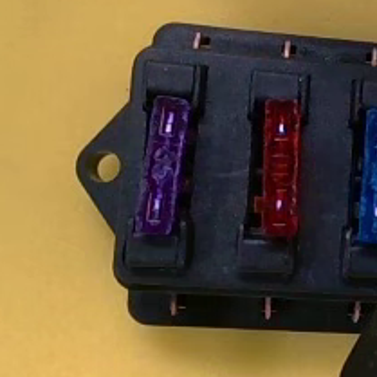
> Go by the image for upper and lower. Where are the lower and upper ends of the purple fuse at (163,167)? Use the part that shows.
(153,236) and (174,98)
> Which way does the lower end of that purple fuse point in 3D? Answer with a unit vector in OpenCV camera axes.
[-0.13, 0.99, -0.09]
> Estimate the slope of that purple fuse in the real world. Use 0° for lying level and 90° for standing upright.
3 degrees
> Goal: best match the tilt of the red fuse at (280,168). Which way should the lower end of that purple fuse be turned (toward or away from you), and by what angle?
turn it away from me by 4 degrees
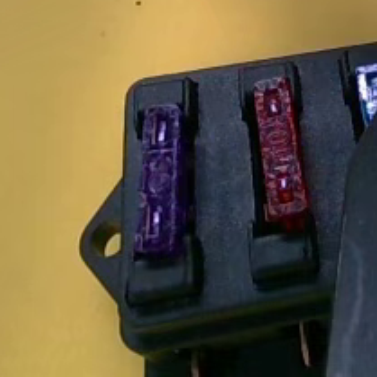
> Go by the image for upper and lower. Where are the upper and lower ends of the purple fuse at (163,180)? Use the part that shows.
(164,106) and (162,258)
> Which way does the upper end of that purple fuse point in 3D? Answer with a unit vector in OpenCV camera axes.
[-0.05, -0.92, 0.39]
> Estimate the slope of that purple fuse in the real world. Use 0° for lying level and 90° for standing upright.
7 degrees
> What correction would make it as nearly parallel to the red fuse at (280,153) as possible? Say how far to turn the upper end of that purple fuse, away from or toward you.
turn it toward me by 1 degree
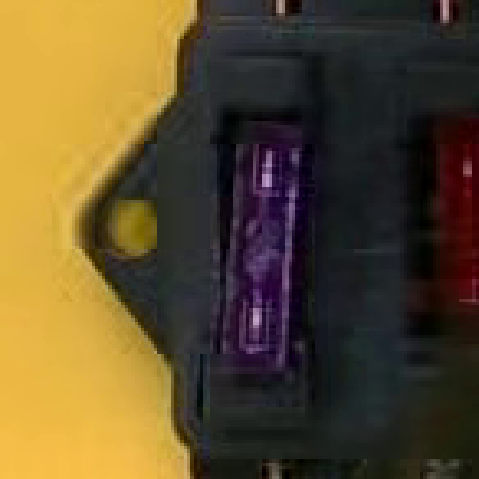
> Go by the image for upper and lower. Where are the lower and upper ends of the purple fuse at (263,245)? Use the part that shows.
(254,371) and (271,121)
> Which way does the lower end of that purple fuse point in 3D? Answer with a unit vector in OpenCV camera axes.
[-0.06, 1.00, 0.07]
